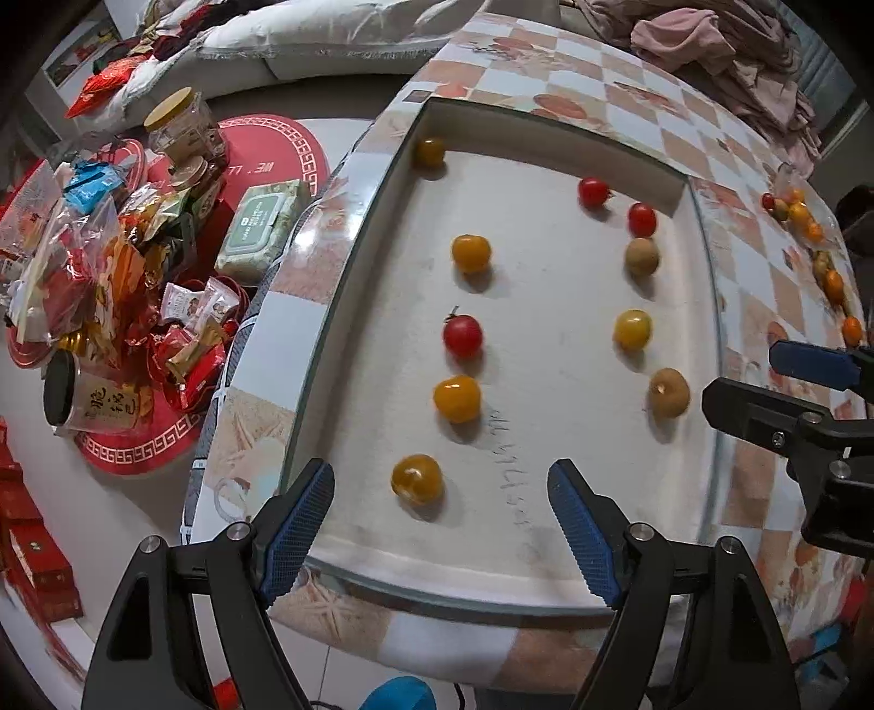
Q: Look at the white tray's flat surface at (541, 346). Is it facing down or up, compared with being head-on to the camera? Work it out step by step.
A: Normal (right, down, forward): x=0.00, y=-0.28, z=-0.96
Result: up
